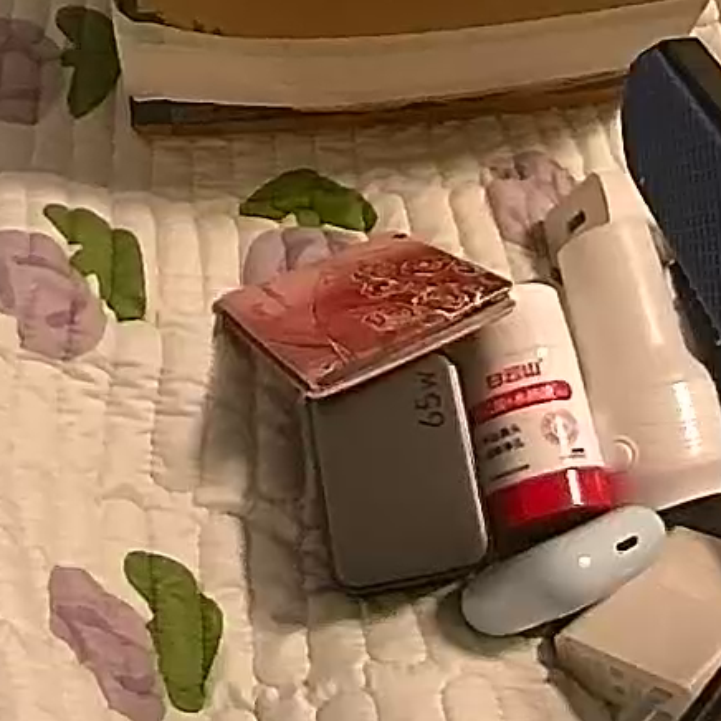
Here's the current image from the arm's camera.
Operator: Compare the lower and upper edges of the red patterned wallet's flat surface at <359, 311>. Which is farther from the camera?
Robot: upper
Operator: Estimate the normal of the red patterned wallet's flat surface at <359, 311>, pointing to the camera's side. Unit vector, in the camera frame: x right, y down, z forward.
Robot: [-0.15, -0.83, -0.54]
